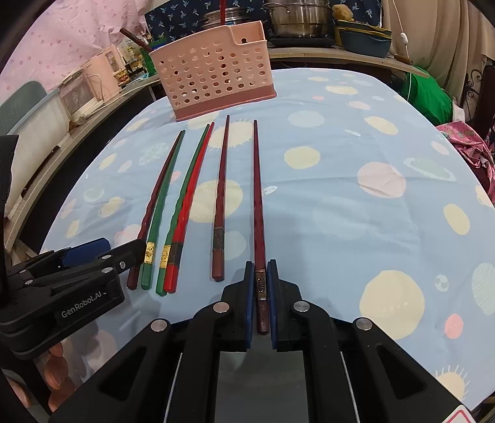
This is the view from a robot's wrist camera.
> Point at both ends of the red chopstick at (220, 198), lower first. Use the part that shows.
(218, 281) and (228, 114)
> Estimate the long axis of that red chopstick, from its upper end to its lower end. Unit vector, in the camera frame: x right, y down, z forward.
[0.05, 0.77, -0.64]
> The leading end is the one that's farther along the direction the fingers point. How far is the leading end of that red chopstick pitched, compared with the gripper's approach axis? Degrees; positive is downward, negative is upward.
-38
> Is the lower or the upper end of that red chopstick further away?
Upper.
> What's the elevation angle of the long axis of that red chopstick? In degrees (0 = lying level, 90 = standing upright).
0°.
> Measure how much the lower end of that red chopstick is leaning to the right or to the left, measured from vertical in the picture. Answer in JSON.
{"direction": "left", "degrees": 4}
